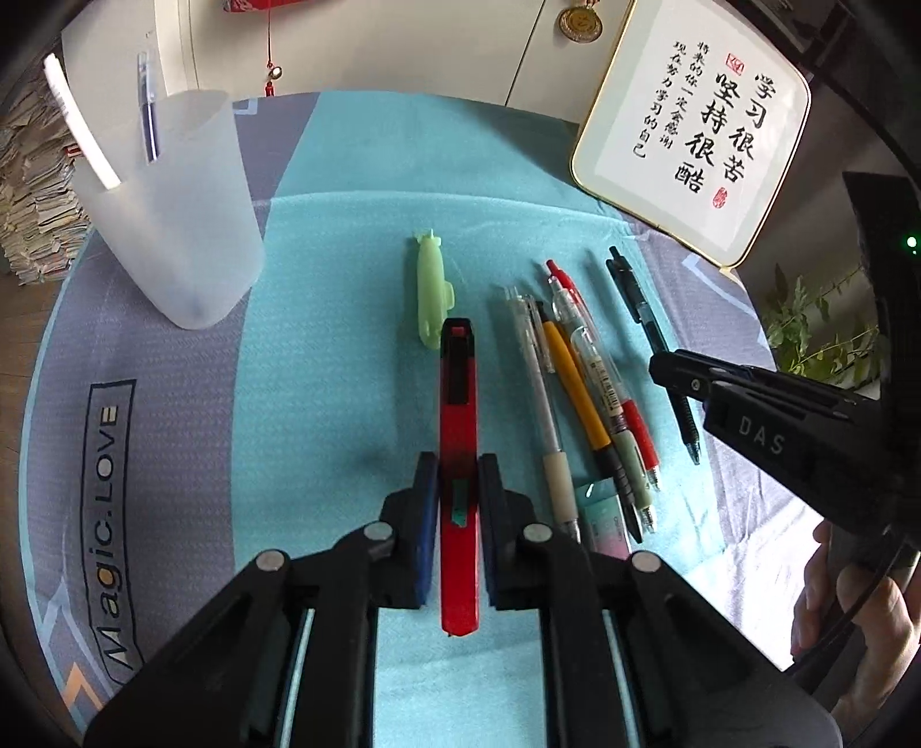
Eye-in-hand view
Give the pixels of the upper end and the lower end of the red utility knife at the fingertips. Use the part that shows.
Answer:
x=457, y=318 and x=461, y=635
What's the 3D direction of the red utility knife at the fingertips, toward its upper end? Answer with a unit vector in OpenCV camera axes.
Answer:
(-0.01, -0.90, 0.44)
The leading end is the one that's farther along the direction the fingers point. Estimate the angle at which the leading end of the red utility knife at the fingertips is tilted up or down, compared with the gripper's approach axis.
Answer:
up by 49°
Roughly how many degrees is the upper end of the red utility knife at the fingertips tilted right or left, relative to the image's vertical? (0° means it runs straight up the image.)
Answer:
left by 1°
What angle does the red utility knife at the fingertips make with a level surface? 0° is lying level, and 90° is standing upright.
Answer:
3°
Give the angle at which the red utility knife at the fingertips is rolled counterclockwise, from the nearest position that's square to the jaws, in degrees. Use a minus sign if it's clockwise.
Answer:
1
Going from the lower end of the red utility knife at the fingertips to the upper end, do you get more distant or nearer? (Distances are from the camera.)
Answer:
more distant
